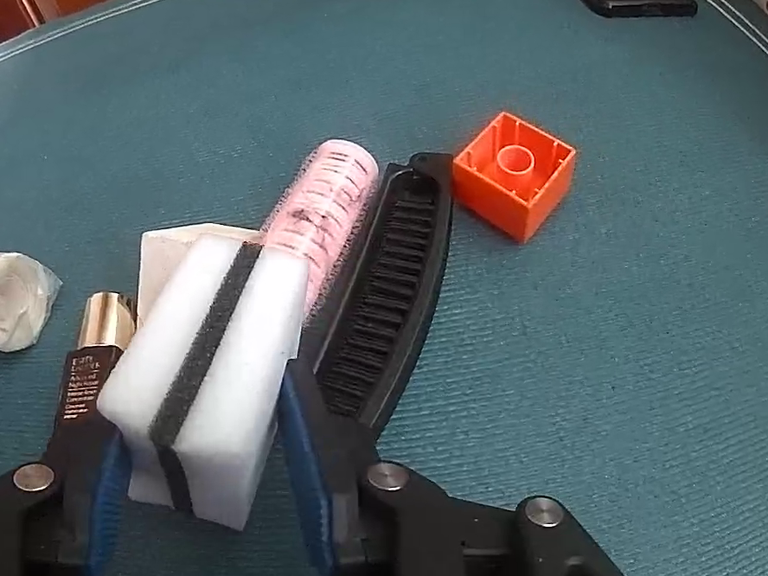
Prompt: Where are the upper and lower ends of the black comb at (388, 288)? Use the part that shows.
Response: (429, 149) and (338, 423)

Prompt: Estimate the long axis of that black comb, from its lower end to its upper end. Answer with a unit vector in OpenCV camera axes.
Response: x=0.27, y=-0.82, z=0.51

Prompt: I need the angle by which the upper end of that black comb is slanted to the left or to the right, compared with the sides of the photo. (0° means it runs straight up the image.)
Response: to the right by 18°

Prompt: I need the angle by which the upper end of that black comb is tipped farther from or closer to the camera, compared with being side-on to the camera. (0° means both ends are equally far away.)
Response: farther from the camera by 33°

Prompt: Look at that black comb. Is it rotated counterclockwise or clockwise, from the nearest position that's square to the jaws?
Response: clockwise

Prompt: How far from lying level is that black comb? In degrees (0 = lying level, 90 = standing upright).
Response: 2°

